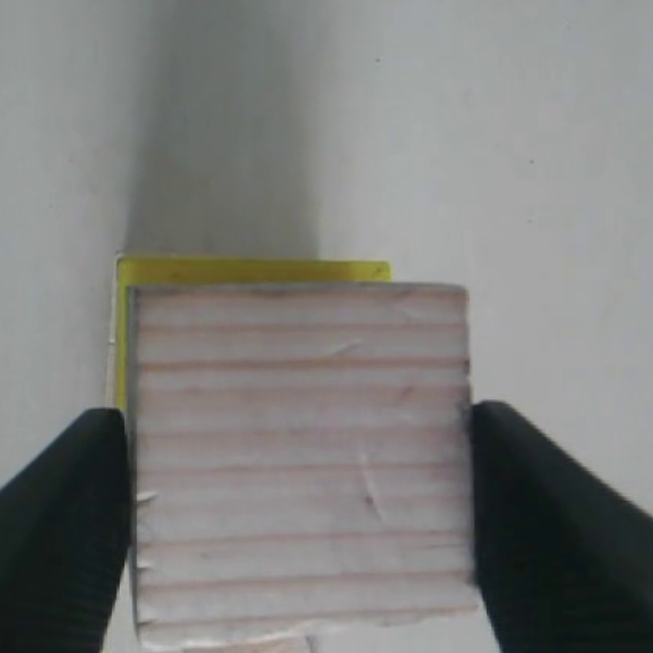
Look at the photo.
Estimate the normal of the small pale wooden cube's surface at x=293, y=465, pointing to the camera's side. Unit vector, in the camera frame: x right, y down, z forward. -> (0.24, -0.02, -0.97)
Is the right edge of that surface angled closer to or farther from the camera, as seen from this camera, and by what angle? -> 12° farther.
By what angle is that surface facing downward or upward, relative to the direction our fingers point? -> 28° up.
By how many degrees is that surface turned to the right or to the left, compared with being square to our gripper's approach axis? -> 11° right.
